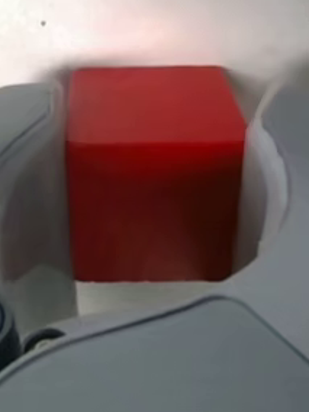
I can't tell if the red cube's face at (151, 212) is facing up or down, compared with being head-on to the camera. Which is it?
Down.

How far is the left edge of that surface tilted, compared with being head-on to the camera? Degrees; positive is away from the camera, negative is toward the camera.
-5

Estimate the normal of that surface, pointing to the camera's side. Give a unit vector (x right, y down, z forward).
x=0.07, y=0.55, z=-0.83

